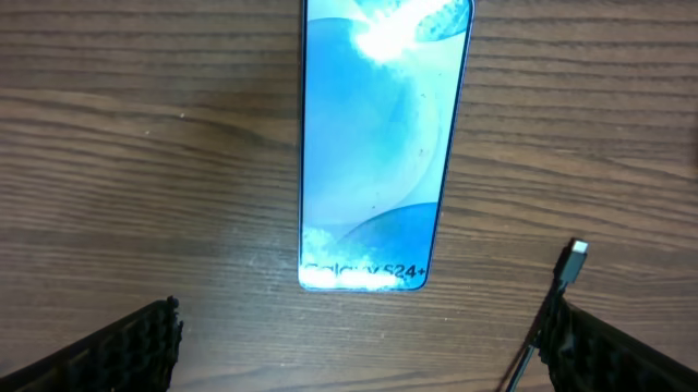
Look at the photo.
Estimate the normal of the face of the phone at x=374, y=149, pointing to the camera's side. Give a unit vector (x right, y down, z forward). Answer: (0.06, 0.37, -0.93)
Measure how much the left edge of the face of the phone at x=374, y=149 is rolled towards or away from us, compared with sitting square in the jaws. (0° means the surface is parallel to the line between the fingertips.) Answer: 4 degrees towards
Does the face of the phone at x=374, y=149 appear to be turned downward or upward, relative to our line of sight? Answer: Down
